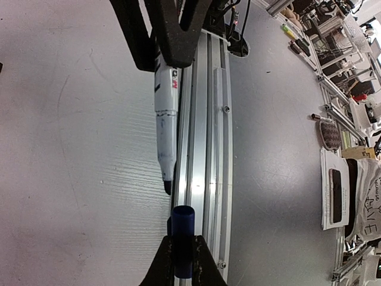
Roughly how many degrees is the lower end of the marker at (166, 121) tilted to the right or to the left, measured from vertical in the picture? 1 degree right
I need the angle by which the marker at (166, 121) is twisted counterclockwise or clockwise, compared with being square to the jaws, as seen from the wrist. 1 degree CCW
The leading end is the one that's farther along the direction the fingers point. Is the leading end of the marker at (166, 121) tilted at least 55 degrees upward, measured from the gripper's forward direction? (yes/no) yes
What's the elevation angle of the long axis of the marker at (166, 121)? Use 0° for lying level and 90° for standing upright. 18 degrees
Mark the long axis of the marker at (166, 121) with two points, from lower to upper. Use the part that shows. (168, 194) and (165, 47)
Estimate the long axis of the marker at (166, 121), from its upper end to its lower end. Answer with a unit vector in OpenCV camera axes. [0.02, 1.00, 0.10]
